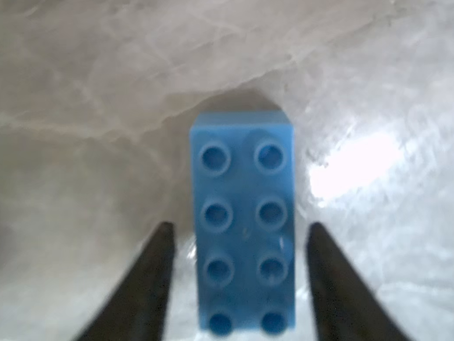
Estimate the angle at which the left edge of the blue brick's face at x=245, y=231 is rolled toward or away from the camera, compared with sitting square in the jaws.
0 deg.
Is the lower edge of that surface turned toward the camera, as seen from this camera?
No.
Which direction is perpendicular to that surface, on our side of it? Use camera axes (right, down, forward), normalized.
(-0.05, 0.38, -0.93)
